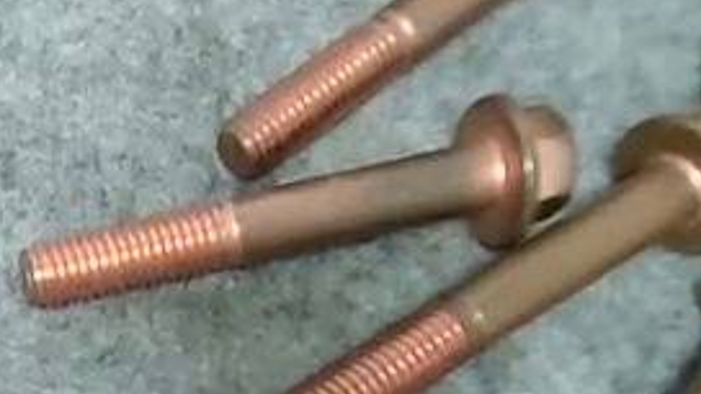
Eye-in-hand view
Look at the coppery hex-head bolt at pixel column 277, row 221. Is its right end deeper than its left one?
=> Yes
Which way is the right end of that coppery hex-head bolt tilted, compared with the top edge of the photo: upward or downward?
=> Up
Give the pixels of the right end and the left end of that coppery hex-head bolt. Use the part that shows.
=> column 573, row 151 and column 23, row 283
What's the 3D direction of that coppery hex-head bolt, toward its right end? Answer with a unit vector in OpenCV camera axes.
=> (0.93, -0.18, 0.33)
